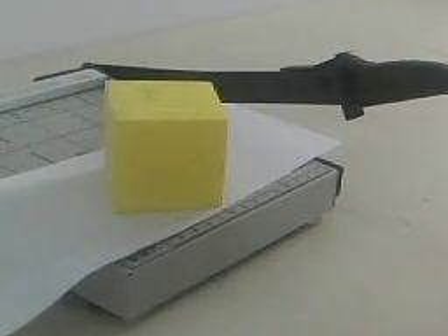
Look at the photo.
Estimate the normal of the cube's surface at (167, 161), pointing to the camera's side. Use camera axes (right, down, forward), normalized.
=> [0.11, 0.46, -0.88]
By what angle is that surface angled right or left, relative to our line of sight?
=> 4° right
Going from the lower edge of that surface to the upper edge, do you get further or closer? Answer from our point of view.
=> Closer
